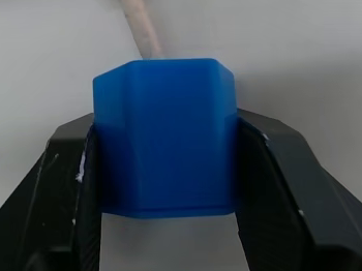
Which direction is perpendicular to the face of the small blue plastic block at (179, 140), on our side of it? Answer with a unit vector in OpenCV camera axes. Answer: [0.14, 0.03, -0.99]
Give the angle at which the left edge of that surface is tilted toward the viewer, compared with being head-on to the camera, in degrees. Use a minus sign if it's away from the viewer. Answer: 8
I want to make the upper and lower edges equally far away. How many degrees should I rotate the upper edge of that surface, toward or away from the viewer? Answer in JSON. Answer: {"turn": "away", "degrees": 2}
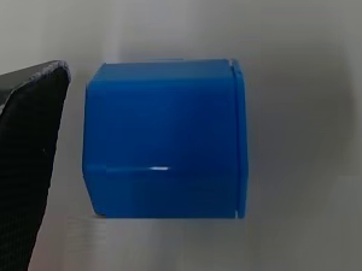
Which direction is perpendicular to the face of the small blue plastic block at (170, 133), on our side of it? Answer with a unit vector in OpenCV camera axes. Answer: [-0.04, -0.12, -0.99]
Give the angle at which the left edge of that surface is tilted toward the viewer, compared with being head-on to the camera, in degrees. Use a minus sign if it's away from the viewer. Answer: -3
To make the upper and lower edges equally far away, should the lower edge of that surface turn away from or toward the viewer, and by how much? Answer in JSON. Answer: {"turn": "away", "degrees": 7}
